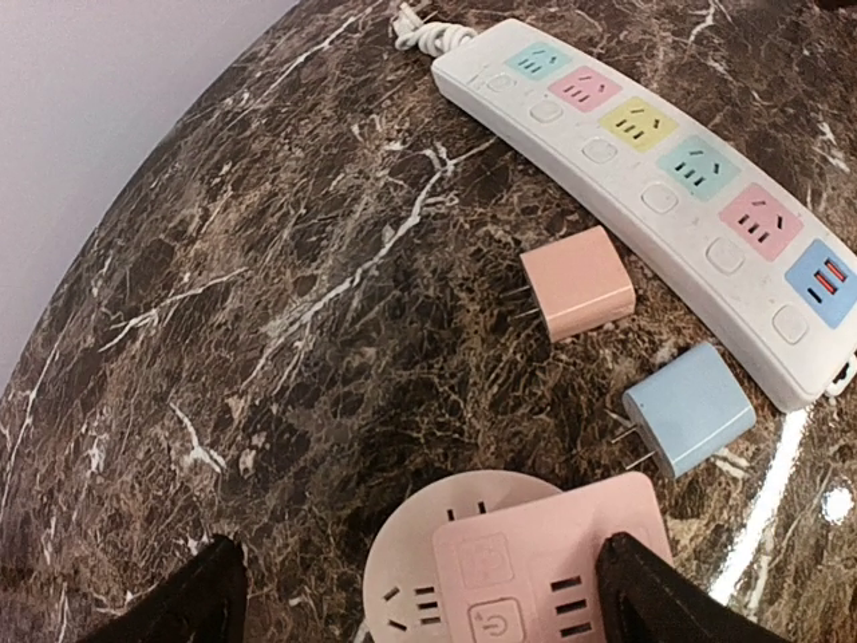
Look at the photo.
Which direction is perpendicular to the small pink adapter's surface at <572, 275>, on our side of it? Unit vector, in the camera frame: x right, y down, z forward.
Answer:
[-0.30, -0.38, -0.87]
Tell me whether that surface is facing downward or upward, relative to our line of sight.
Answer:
up
